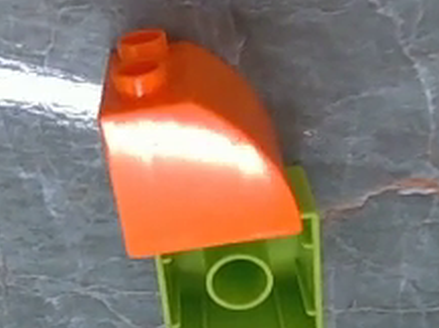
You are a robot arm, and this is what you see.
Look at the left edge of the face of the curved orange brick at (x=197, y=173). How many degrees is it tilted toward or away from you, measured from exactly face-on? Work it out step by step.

Normal (right, down, forward): [0.04, 0.45, -0.89]
Result: 1° toward.

